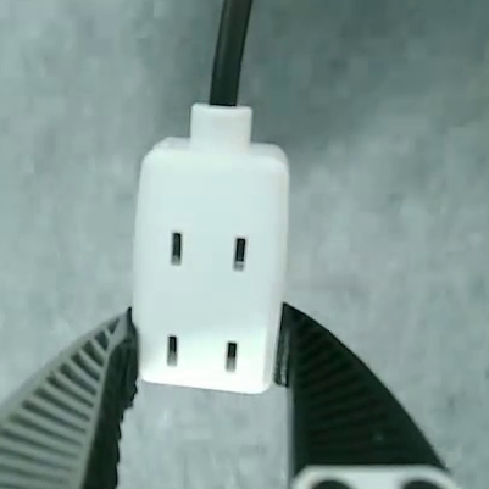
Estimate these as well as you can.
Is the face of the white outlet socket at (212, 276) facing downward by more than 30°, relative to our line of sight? No.
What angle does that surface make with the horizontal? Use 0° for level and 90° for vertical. 6°.
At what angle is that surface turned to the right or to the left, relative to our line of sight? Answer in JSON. {"direction": "left", "degrees": 4}
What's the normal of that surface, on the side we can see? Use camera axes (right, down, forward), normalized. (0.00, 0.26, -0.97)
